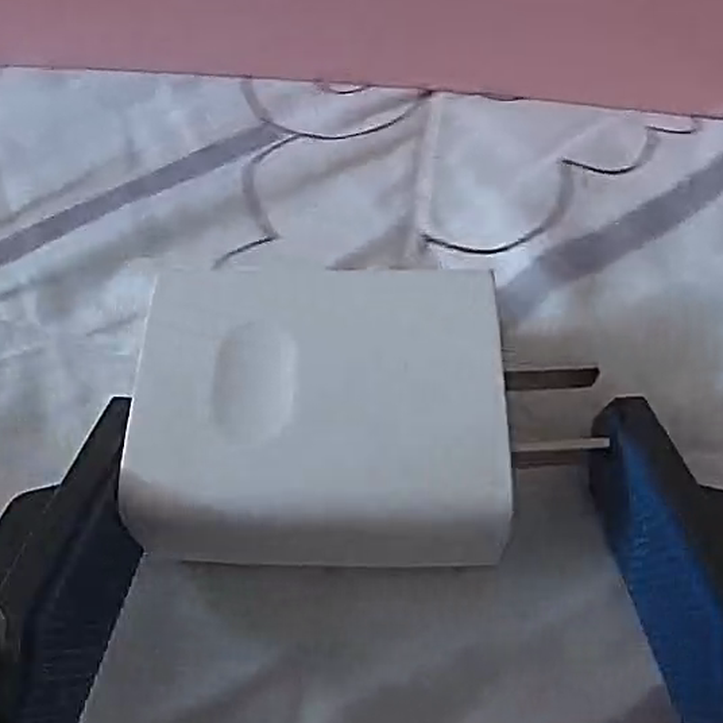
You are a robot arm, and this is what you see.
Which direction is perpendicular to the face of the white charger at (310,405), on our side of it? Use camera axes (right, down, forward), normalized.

x=-0.06, y=-0.49, z=-0.87

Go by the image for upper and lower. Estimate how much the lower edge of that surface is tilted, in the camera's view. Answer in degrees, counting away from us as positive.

-26

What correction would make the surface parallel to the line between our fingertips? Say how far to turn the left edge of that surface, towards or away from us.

Turn it 3 degrees towards us.

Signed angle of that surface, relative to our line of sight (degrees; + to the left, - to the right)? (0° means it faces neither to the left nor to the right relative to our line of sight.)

7

